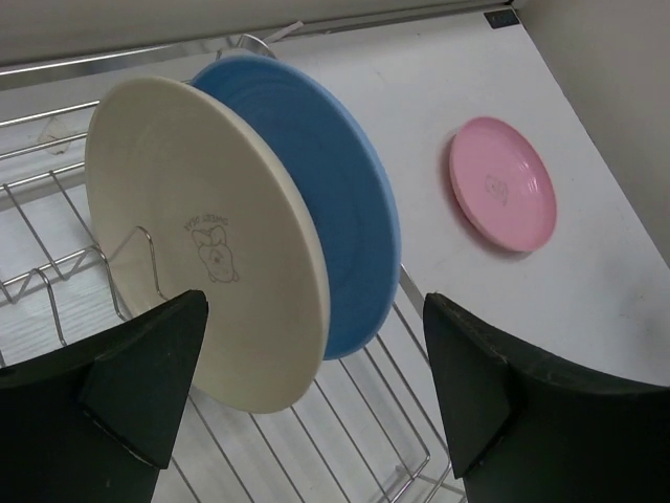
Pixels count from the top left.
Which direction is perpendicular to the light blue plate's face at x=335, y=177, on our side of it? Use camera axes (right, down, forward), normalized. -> x=-0.67, y=0.39, z=-0.64
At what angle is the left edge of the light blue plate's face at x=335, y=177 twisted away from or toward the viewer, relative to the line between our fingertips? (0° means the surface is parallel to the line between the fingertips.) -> 42° away from the viewer
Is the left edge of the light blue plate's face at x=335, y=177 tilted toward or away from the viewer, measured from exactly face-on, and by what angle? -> 44° away from the viewer
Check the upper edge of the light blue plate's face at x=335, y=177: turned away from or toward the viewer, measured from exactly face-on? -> toward the viewer
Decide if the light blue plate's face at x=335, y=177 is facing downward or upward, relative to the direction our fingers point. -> upward
